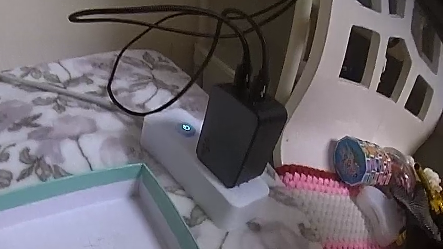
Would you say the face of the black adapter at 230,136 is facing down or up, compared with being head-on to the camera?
Down
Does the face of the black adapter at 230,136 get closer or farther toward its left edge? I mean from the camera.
Farther
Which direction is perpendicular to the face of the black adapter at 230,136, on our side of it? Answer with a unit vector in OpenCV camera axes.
x=-0.63, y=0.23, z=-0.74
